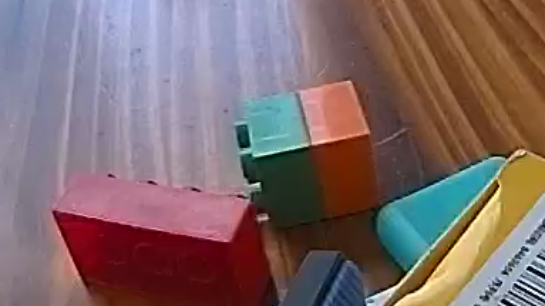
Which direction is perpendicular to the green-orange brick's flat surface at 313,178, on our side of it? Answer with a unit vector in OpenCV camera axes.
x=0.10, y=0.58, z=-0.81
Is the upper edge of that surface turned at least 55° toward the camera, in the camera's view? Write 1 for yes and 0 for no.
0
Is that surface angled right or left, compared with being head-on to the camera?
right
